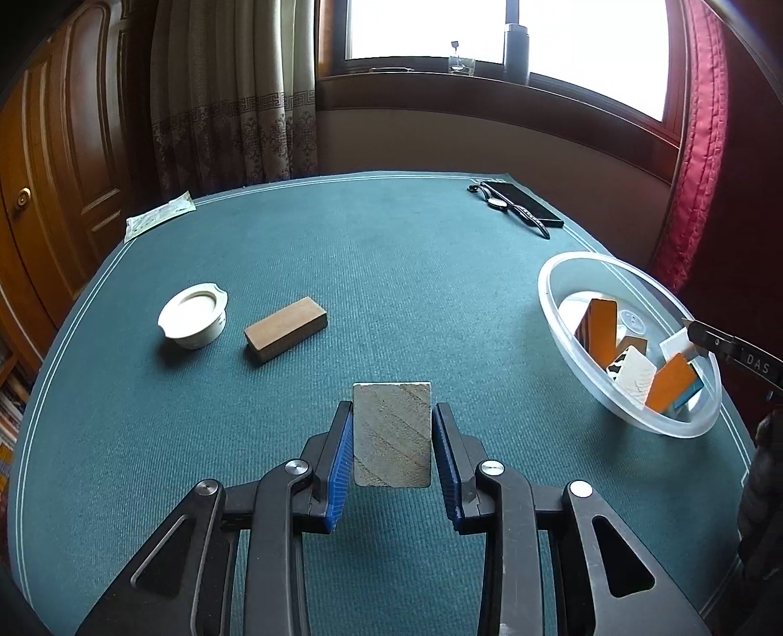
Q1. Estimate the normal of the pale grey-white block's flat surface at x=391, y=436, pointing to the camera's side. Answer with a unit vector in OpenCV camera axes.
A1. x=-0.08, y=-0.27, z=-0.96

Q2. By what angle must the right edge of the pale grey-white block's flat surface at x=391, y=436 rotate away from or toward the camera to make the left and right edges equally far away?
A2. turn it 4 degrees away from the camera

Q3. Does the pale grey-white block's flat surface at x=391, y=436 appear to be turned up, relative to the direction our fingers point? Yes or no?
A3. yes

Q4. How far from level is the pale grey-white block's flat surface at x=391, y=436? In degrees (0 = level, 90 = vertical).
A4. 32 degrees

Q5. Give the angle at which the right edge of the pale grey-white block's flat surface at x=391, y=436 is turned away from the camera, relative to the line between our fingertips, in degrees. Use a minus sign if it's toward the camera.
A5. -5

